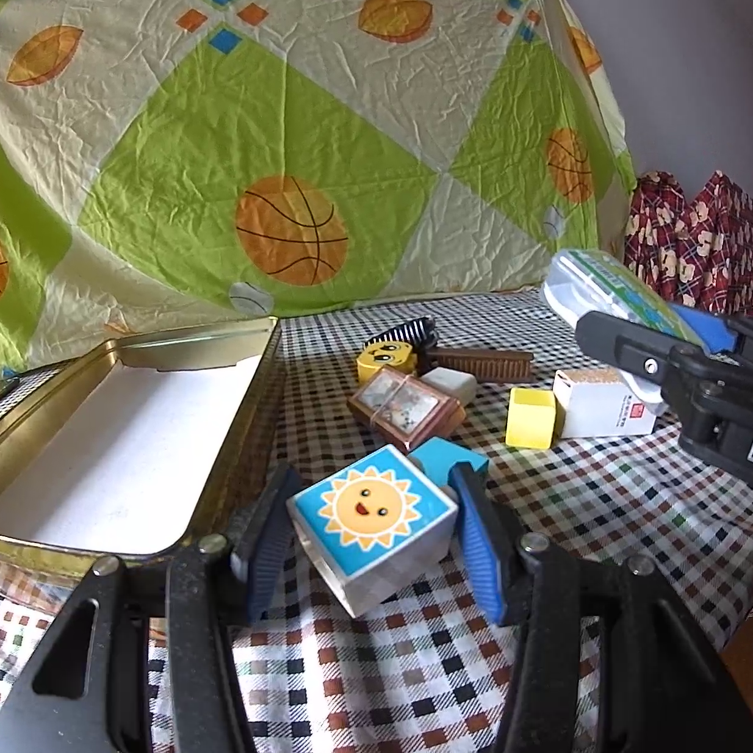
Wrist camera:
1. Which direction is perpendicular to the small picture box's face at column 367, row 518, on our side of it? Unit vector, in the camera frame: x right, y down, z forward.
[-0.02, -0.79, -0.62]
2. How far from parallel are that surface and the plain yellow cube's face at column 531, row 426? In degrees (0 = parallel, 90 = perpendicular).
73°
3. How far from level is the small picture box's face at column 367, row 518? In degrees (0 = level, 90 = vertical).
15°
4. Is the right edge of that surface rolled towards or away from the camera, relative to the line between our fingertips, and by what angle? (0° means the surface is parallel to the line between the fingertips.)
towards the camera by 2°
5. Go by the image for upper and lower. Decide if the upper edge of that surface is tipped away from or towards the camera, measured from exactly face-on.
away from the camera
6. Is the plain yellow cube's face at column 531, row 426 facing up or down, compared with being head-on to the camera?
down
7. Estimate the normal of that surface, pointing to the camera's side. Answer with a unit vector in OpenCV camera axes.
[-0.33, 0.32, -0.89]
